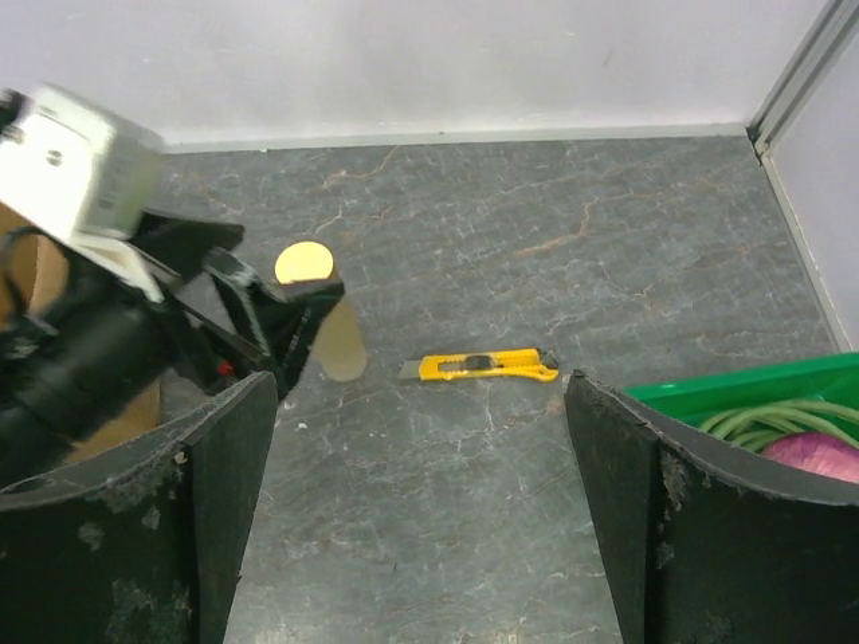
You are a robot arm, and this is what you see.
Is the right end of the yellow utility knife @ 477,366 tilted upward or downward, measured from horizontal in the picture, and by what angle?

4° up

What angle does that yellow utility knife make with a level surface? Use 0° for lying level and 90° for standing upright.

0°

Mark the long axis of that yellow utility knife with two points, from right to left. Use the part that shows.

557,361 and 399,371

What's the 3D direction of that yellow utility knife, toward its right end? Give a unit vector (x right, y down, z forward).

[1.00, -0.07, -0.02]

